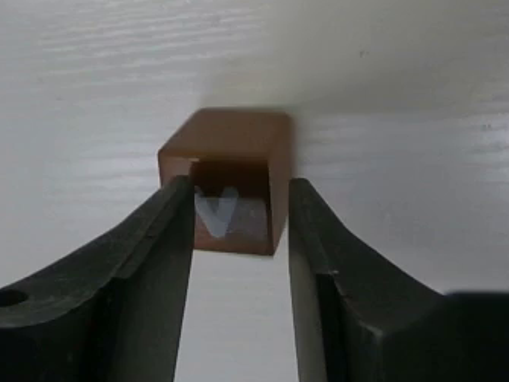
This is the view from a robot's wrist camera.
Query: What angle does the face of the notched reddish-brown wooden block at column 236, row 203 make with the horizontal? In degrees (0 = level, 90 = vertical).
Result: 3 degrees
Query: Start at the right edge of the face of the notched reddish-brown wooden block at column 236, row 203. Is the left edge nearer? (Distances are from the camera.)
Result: No
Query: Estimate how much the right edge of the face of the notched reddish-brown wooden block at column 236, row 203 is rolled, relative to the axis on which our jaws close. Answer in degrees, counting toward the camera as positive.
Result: 9
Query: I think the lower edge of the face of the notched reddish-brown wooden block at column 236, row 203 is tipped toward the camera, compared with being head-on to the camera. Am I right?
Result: No
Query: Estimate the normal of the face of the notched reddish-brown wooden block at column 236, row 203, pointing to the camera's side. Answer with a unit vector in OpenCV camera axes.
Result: [-0.17, 0.45, -0.88]
